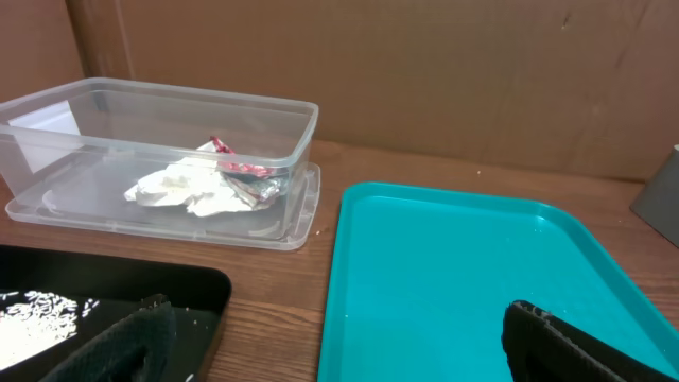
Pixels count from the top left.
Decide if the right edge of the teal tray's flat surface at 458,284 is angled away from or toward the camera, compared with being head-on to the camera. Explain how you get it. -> Normal (right, down, forward): [0.09, -0.85, -0.51]
Result: Away.
